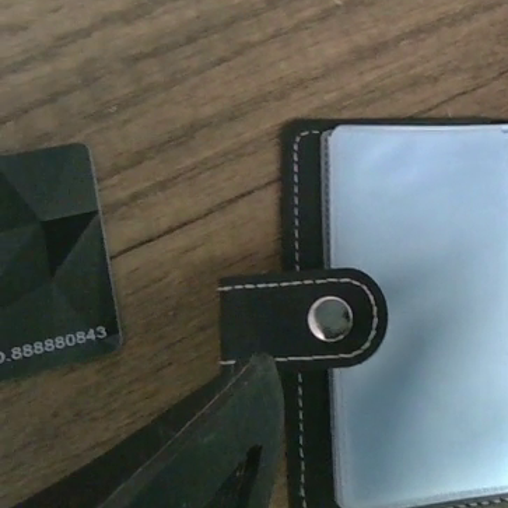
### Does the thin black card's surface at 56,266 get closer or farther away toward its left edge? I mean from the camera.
farther away

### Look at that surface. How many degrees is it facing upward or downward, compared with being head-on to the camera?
4 degrees up

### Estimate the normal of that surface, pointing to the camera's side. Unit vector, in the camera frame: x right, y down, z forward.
(-0.14, -0.08, -0.99)

